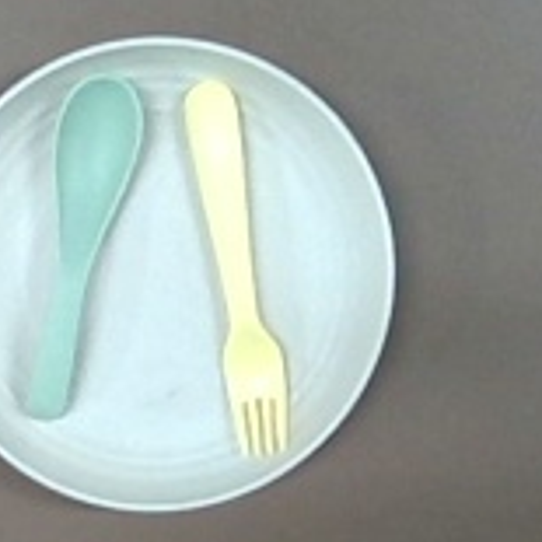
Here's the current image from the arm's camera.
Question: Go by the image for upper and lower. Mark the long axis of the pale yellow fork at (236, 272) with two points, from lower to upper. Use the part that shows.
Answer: (268, 457) and (202, 82)

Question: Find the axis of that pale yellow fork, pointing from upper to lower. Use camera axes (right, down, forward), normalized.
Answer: x=0.17, y=0.98, z=0.09

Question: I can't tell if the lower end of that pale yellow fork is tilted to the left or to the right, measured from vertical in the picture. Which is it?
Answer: Right

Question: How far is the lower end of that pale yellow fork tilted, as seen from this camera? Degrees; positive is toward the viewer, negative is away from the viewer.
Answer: -5

